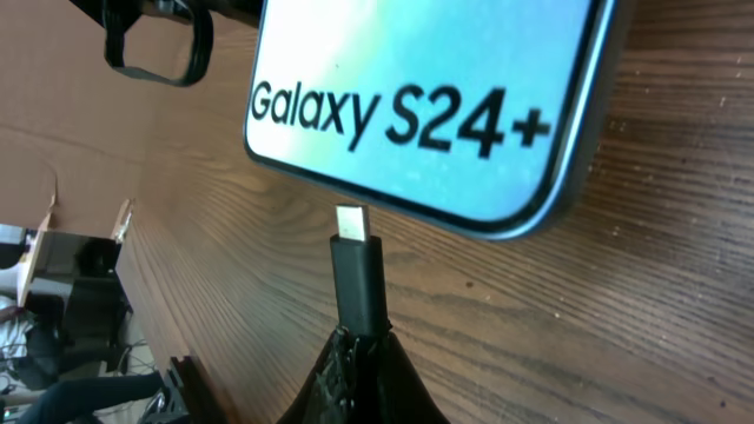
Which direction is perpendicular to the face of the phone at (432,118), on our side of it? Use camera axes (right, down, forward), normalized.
x=-0.67, y=-0.04, z=-0.74
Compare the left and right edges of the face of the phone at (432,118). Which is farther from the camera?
left
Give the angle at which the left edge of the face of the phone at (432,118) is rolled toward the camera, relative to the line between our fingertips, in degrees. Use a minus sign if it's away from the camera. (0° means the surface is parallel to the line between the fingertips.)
-42
